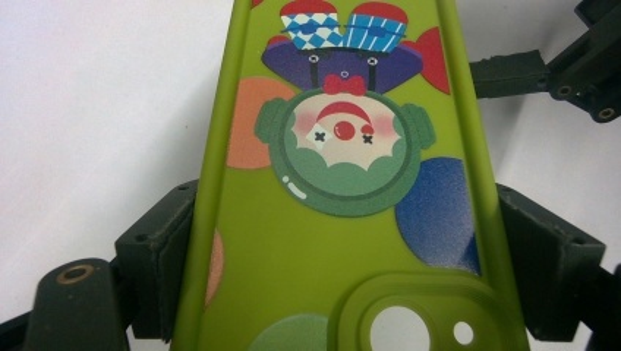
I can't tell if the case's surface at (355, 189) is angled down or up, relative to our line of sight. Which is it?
Up
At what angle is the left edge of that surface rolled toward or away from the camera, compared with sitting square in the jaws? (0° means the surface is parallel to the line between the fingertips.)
1° away
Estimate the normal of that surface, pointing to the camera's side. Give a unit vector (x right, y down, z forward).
(-0.01, -0.36, -0.93)
